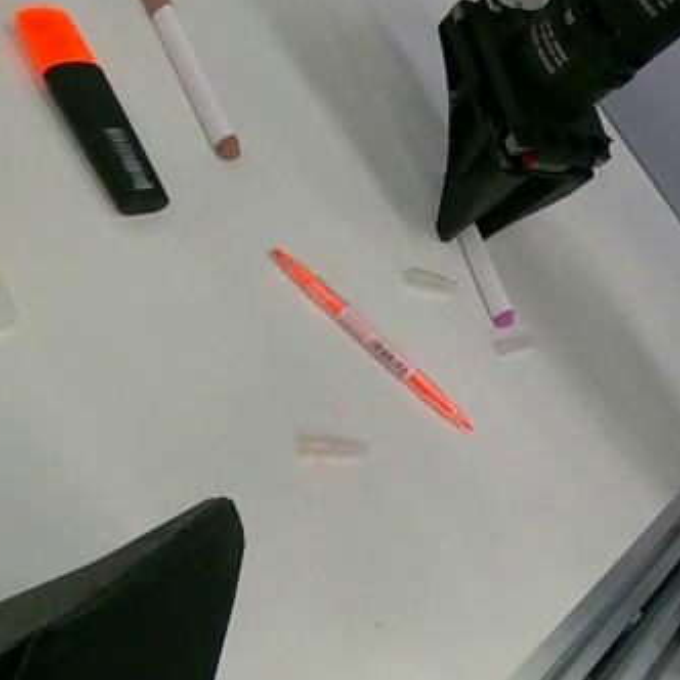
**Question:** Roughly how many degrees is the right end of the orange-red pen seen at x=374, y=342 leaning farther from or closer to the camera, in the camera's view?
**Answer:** Farther by 3°.

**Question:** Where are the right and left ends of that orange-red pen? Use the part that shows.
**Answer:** x=470, y=430 and x=274, y=249

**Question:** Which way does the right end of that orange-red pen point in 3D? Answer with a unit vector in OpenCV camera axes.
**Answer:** x=0.74, y=0.68, z=0.02

